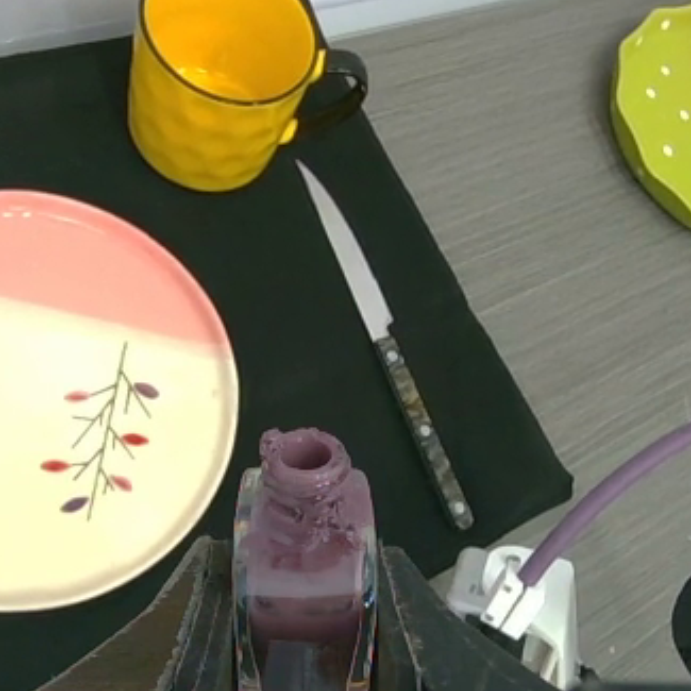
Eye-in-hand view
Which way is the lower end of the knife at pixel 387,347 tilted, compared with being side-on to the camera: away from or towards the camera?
towards
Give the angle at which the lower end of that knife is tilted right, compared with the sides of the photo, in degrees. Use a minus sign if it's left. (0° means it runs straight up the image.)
23
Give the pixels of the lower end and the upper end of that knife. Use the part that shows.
464,529 and 308,158
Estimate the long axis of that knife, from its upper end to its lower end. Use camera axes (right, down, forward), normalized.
x=0.36, y=0.87, z=-0.34
